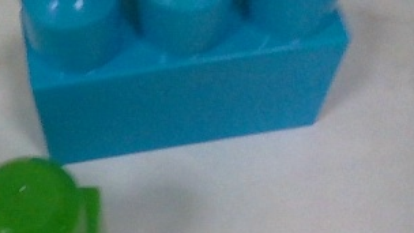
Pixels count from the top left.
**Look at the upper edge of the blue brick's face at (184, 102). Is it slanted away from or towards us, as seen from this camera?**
towards us

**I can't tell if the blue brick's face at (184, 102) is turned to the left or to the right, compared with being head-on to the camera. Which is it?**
to the right

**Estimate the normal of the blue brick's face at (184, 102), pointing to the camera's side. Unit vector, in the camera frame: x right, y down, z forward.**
[0.24, 0.76, -0.60]

